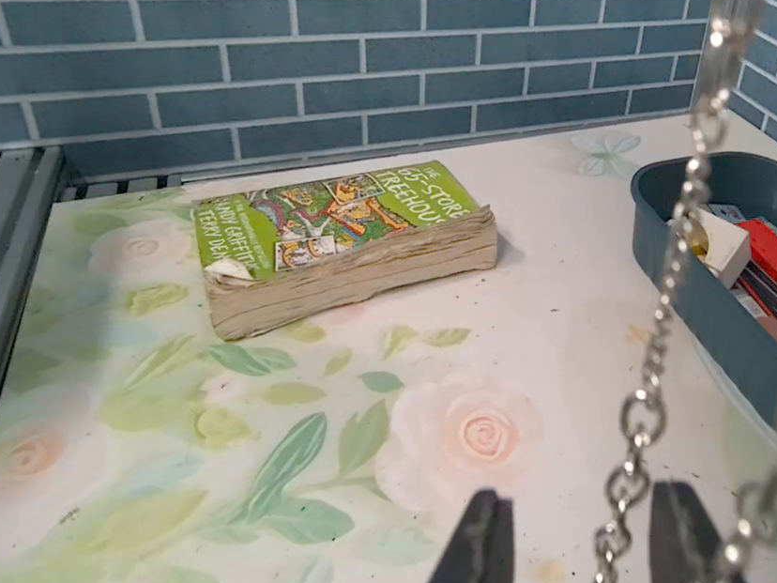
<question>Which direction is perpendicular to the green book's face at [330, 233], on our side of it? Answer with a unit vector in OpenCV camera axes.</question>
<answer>(-0.03, -0.79, -0.61)</answer>
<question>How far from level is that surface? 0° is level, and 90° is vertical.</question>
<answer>3°</answer>
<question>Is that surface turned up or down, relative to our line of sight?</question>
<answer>up</answer>
